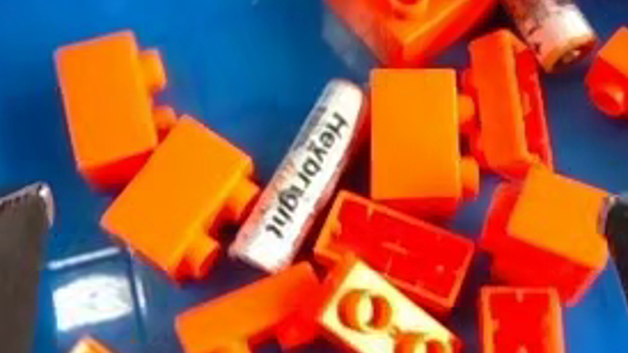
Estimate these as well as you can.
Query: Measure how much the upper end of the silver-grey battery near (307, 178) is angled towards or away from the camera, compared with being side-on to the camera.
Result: 19 deg away from the camera.
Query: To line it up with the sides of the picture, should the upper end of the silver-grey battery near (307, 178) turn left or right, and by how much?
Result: Turn it 30 deg left.
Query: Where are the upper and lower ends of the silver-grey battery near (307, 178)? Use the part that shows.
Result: (359, 88) and (255, 268)
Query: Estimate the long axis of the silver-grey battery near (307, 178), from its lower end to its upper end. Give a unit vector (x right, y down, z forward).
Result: (0.47, -0.82, 0.33)
